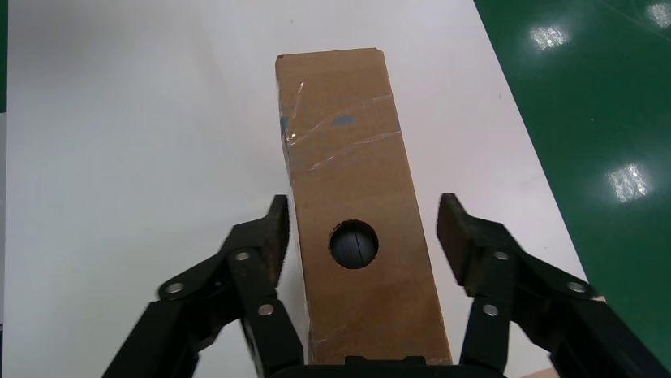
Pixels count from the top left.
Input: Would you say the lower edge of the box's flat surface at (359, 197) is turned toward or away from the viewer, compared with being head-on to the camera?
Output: toward the viewer
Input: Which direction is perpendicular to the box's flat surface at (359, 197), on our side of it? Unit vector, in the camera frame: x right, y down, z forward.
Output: [0.04, -0.30, -0.95]
